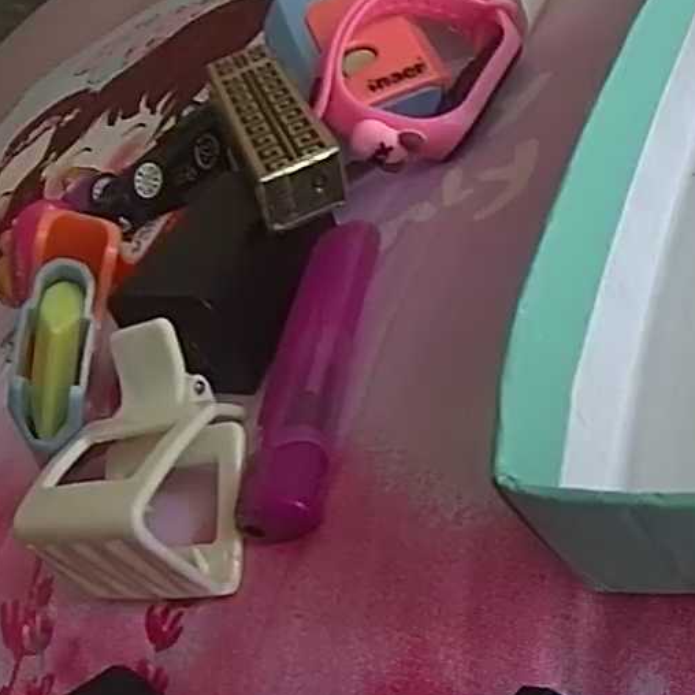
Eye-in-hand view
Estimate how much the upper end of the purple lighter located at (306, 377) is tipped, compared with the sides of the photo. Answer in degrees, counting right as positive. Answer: 14
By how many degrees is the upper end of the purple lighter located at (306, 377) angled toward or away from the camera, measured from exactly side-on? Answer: away by 40 degrees
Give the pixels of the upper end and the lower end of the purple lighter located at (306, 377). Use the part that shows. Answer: (354, 219) and (272, 540)
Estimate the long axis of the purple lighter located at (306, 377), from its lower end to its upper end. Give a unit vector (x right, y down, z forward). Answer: (0.19, -0.74, 0.65)
